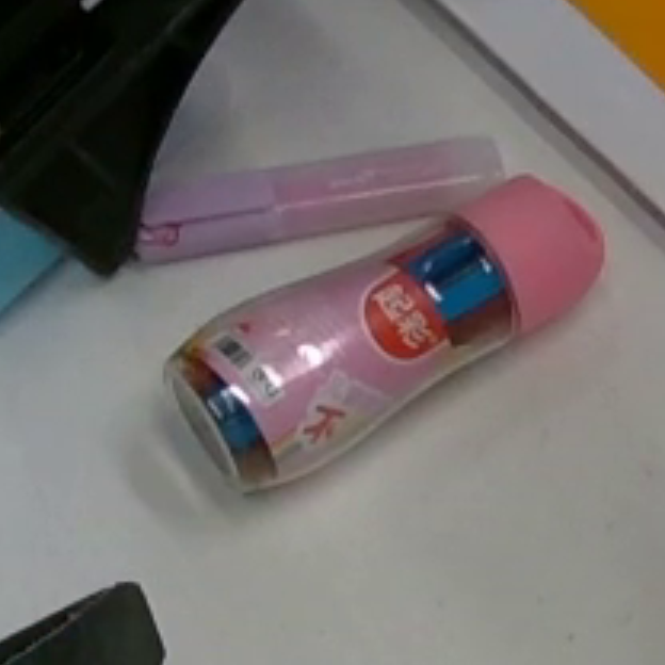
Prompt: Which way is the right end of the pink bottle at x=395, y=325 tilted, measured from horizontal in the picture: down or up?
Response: up

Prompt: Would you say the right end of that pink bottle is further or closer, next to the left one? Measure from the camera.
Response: further

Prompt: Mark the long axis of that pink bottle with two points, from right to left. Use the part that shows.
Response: x=590, y=214 and x=198, y=437

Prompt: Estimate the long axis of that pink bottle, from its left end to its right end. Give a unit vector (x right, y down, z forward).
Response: x=0.83, y=-0.47, z=0.31

